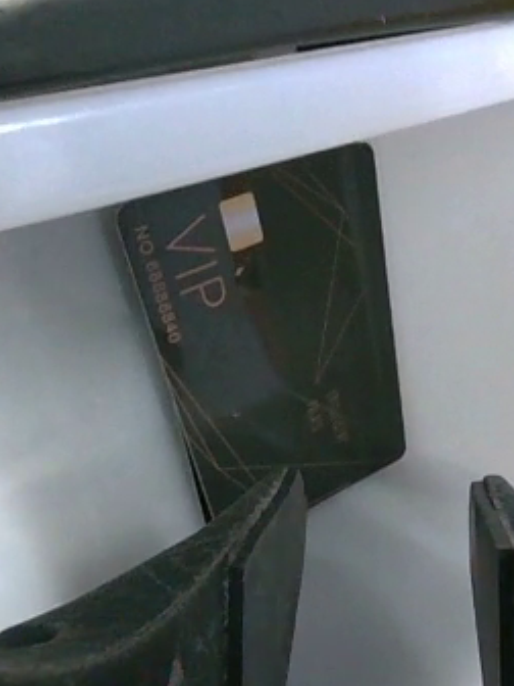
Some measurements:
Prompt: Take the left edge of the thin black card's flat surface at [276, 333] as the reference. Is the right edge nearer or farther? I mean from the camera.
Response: Farther.

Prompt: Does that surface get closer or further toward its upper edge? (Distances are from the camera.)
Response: Closer.

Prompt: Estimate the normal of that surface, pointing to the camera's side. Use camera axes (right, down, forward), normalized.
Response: (0.51, 0.22, -0.83)

